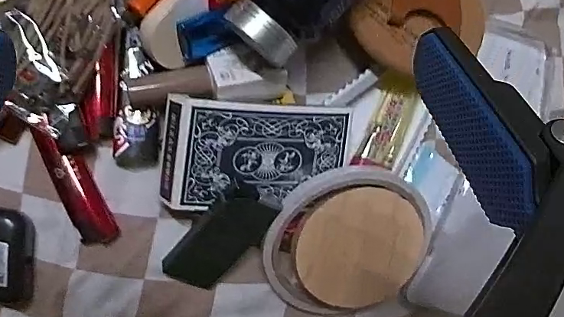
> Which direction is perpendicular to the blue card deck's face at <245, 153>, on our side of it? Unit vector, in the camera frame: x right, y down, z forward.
[0.30, 0.26, -0.92]
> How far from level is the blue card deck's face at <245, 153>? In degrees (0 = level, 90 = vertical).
16°
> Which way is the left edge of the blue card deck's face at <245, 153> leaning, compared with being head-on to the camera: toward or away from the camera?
toward
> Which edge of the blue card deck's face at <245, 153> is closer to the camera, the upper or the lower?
upper
